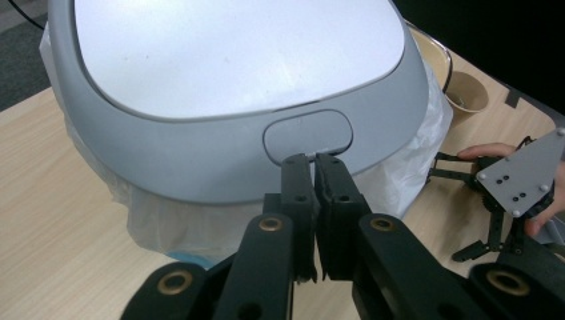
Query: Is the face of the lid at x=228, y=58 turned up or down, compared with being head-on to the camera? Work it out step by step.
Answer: Normal (right, down, forward): [0.15, -0.37, -0.91]
Result: up
